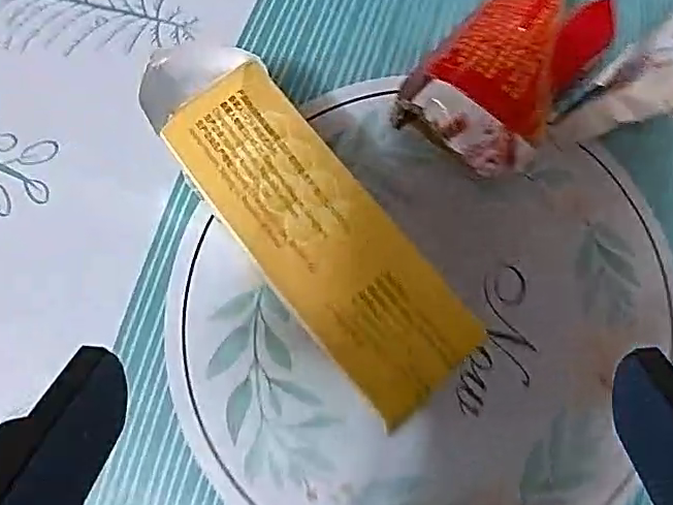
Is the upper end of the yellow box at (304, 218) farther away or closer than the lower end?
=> farther away
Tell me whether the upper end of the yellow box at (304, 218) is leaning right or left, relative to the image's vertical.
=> left
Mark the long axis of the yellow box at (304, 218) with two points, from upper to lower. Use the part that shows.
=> (171, 39) and (441, 394)
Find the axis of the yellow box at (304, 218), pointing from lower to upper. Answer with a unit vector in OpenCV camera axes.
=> (-0.61, -0.79, 0.12)
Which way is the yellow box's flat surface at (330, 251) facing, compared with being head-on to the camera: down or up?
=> up
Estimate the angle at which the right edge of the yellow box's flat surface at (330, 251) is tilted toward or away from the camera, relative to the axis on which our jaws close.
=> 7° away
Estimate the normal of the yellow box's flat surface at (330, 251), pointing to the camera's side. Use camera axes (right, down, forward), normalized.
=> (0.10, -0.22, -0.97)
